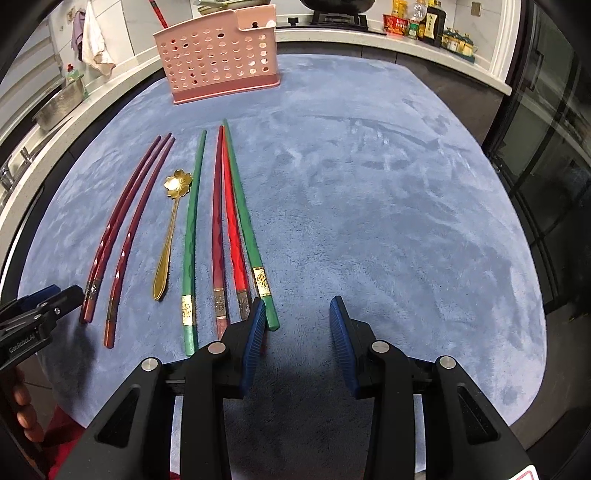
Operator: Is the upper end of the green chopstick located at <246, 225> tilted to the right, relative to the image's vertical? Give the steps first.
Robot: Ends: upper <225, 119>; lower <275, 330>
Result: No.
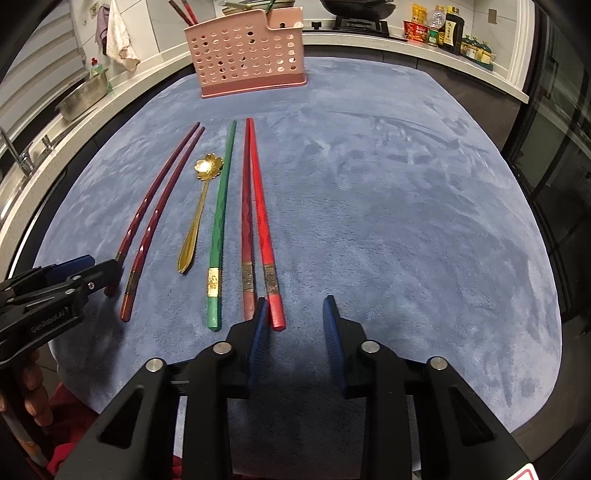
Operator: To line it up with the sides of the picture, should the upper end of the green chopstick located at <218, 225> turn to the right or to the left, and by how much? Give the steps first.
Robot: Ends: upper <234, 120>; lower <214, 331>
Result: Turn it left by 5°.
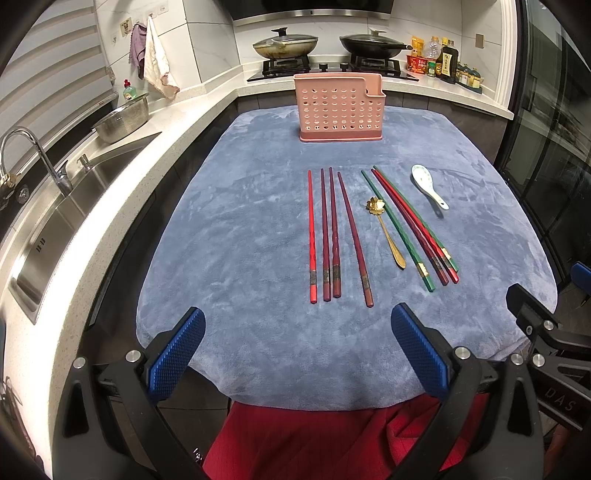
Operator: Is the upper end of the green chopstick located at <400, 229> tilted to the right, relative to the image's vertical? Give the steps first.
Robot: Ends: upper <361, 170>; lower <432, 291>
Result: No.
